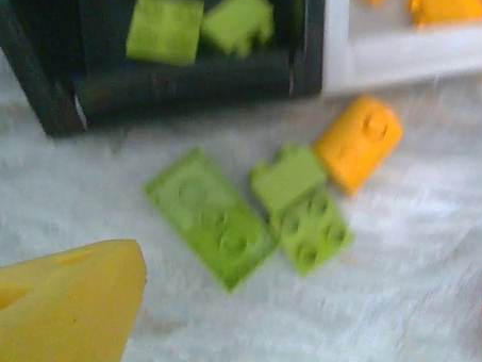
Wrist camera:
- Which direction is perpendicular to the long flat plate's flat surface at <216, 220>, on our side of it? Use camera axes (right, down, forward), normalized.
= [-0.02, -0.05, -1.00]
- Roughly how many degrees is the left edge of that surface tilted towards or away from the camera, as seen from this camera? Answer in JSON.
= {"direction": "away", "degrees": 4}
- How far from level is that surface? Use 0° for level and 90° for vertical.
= 3 degrees
